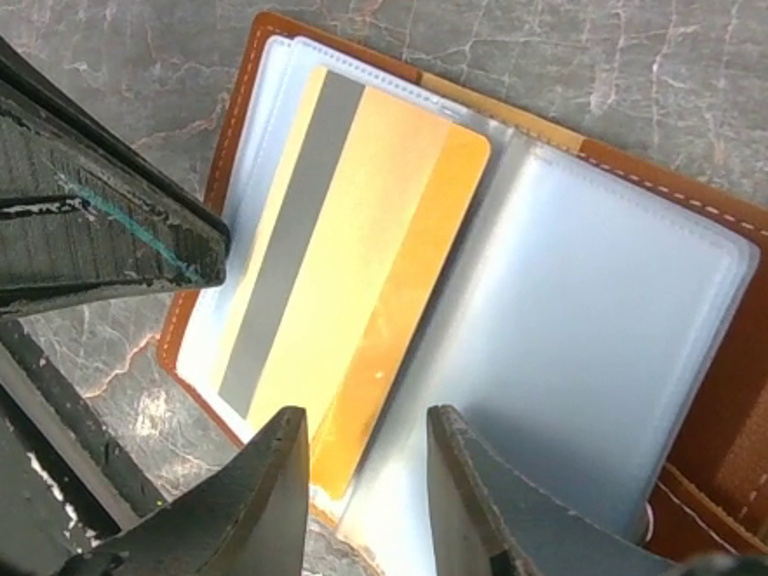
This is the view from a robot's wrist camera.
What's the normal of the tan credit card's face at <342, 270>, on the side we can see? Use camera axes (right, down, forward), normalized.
[-0.65, -0.03, -0.76]
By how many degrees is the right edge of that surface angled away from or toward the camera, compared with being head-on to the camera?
44° toward
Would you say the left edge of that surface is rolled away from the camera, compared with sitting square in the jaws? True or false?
True
